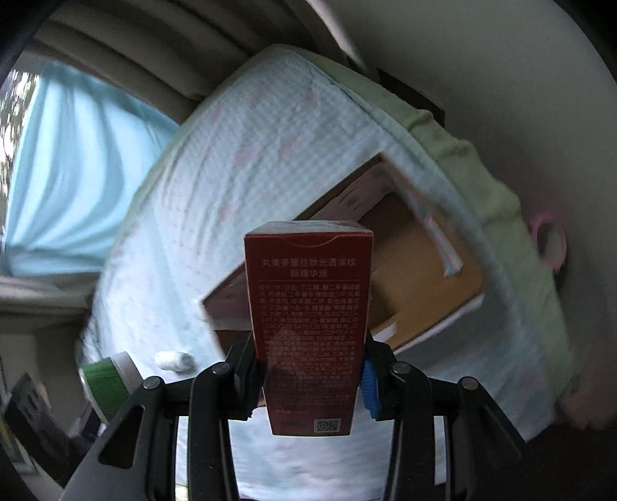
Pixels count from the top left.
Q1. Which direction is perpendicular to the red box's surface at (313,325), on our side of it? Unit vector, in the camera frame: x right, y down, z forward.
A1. [-0.04, 0.19, -0.98]

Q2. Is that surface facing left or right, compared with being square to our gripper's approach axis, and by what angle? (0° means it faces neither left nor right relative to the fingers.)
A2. 2° left

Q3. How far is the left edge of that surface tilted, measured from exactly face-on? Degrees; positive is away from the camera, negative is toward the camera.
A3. 1

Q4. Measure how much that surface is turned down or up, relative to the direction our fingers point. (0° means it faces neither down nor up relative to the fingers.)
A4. 2° up

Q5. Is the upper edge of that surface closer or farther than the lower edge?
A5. closer

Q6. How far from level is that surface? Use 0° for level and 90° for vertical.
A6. 29°

